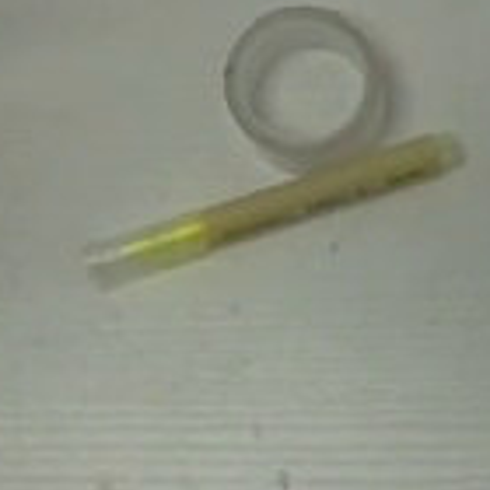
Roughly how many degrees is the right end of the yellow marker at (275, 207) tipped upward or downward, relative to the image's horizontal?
up by 19 deg

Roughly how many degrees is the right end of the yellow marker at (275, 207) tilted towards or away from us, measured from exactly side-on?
towards by 7 deg

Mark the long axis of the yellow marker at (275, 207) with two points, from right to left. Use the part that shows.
(460, 145) and (87, 270)

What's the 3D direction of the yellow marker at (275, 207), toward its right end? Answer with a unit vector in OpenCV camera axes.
[0.94, -0.30, -0.16]

